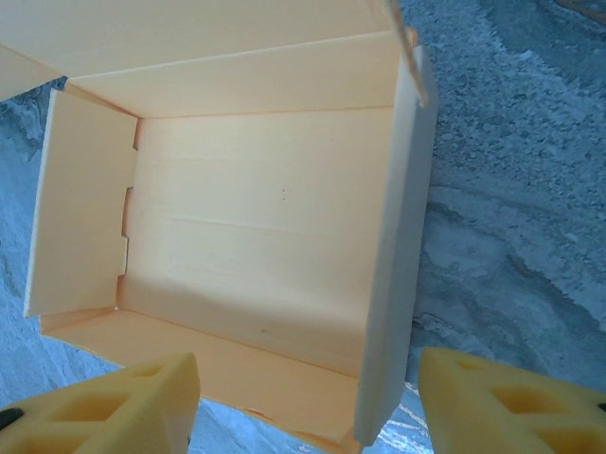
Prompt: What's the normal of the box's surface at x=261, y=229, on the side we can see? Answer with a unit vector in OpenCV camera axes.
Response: [-0.45, -0.04, -0.89]

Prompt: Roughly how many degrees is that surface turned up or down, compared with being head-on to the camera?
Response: up by 2 deg

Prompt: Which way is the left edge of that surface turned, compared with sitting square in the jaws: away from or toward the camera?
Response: away

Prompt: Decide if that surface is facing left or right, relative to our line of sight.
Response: left

